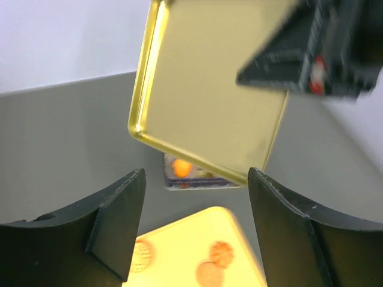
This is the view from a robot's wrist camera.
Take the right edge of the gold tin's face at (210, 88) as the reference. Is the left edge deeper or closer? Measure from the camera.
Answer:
deeper
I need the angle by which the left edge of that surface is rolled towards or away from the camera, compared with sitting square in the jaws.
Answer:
33° away from the camera
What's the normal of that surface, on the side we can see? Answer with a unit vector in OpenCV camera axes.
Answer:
(-0.58, 0.08, -0.81)
